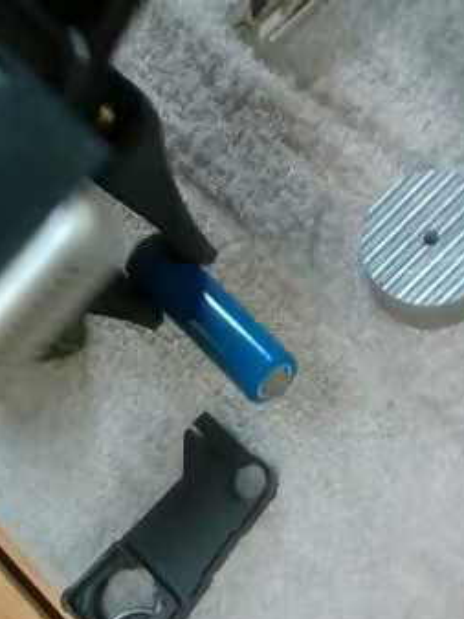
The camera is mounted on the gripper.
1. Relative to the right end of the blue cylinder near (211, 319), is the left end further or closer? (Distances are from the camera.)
Further.
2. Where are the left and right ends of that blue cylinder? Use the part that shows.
(134, 250) and (287, 388)
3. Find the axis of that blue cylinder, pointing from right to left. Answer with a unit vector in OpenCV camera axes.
(-0.67, -0.59, 0.45)
